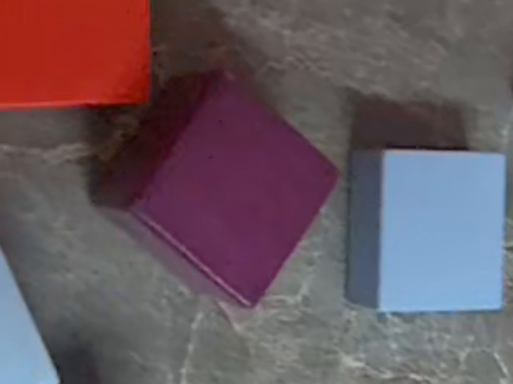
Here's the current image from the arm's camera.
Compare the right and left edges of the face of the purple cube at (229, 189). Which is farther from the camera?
right
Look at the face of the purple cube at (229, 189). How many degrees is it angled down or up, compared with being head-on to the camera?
down by 2°
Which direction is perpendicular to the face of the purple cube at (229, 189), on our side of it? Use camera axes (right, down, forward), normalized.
x=0.38, y=0.04, z=-0.92
